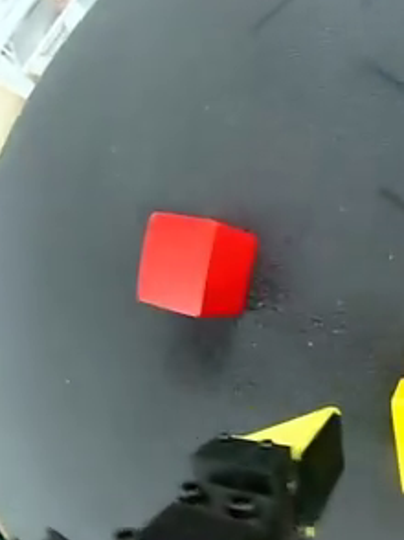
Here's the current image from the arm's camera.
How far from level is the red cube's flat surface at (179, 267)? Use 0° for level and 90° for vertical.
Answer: 3 degrees
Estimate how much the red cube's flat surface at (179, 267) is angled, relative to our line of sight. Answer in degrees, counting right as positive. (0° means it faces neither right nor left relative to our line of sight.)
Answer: -35
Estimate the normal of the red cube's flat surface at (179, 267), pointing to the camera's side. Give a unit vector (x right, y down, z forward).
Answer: (-0.52, -0.05, -0.85)
